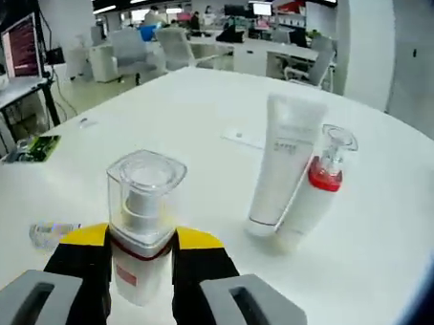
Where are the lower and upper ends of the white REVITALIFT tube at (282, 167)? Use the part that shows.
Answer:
(253, 233) and (299, 98)
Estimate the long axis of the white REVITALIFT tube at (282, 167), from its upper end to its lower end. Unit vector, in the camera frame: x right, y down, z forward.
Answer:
[-0.11, 0.81, 0.57]
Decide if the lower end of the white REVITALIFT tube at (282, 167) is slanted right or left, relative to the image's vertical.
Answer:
Left
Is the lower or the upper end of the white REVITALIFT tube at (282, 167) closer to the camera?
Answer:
Upper
